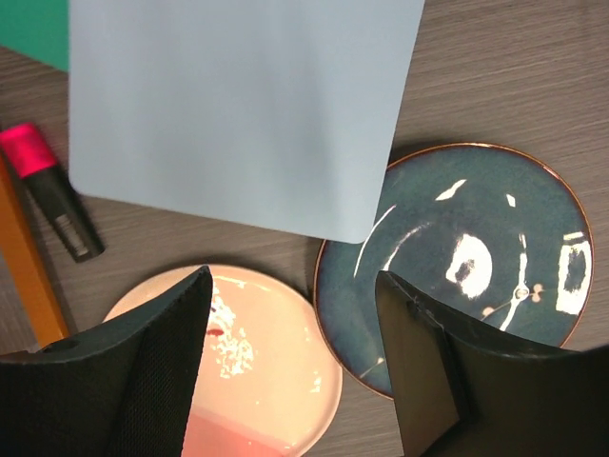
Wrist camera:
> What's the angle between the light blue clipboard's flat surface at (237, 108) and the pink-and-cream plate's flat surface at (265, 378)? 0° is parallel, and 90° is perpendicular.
1 degree.
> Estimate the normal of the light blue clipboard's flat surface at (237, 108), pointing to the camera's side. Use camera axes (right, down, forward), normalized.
x=-0.01, y=0.24, z=-0.97
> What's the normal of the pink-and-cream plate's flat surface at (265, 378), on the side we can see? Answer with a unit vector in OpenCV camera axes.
x=0.01, y=0.24, z=-0.97
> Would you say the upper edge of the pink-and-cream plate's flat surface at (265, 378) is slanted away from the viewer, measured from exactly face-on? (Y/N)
N
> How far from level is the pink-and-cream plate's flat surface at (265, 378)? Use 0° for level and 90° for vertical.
1 degree.
